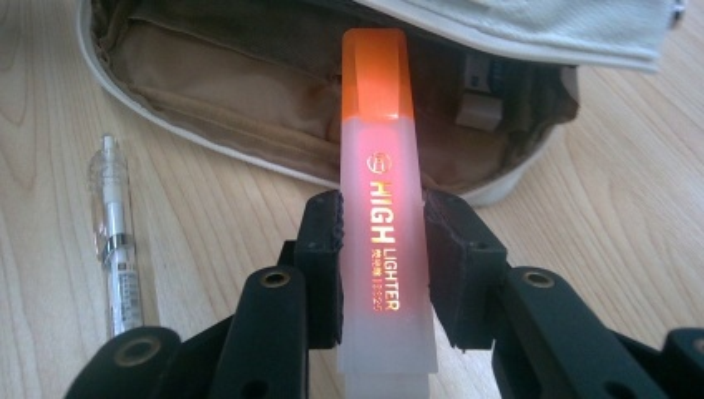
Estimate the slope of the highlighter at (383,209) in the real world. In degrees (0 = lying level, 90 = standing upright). 3 deg
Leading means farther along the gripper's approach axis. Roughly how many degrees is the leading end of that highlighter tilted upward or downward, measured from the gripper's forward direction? 52 deg up
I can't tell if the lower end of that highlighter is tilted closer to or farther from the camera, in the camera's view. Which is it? closer
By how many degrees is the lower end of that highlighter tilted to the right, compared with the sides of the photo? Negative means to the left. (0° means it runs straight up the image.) 3
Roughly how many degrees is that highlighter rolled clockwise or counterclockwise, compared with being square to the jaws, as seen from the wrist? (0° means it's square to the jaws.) 1 deg CCW
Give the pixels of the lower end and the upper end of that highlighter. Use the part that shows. (391,396) and (374,27)
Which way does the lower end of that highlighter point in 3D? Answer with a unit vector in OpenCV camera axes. x=0.01, y=0.94, z=-0.35
